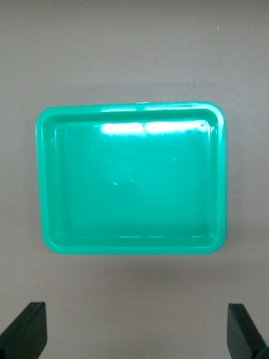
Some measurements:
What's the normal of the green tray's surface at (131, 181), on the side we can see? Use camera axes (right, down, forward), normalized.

[-0.13, 0.07, -0.99]

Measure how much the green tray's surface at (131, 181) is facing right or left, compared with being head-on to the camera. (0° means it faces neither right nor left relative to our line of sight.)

left by 8 degrees

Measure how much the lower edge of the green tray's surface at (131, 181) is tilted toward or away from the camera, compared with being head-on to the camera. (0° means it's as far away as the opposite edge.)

away by 4 degrees

